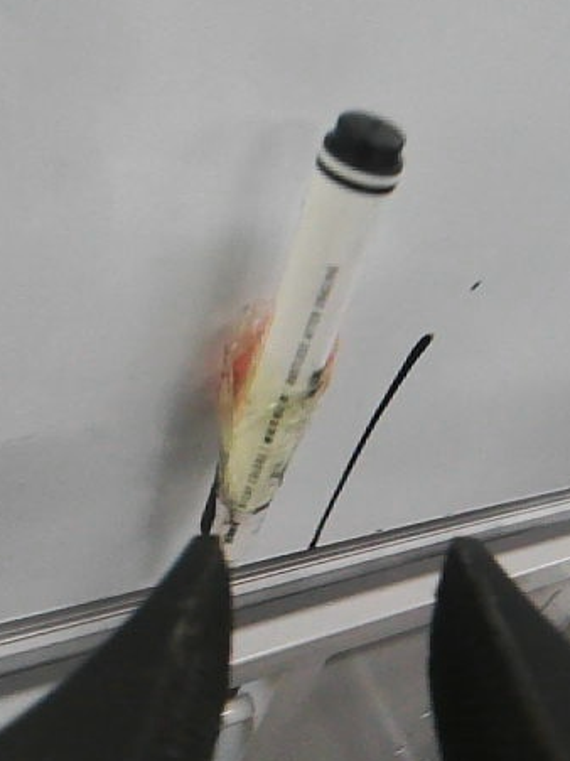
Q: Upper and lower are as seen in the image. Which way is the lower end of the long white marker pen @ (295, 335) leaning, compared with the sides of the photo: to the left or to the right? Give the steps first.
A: Ends: lower (219, 554); upper (371, 114)
Result: to the left
